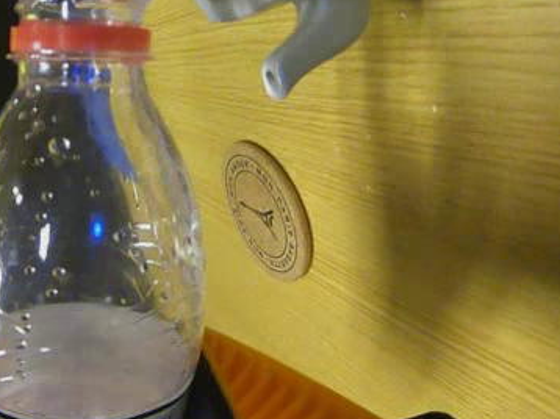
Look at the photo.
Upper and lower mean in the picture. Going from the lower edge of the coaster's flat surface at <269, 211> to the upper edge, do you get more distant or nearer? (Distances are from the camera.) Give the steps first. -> Normal (right, down, forward): [-0.83, 0.36, -0.42]
Result: nearer
